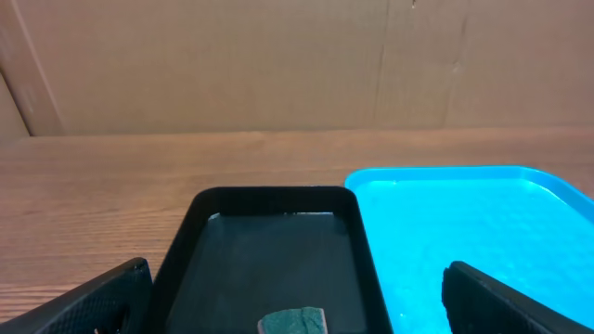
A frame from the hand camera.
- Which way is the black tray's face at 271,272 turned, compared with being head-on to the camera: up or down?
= Up.
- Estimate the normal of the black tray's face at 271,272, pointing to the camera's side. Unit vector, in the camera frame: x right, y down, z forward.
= [-0.02, -0.86, -0.51]
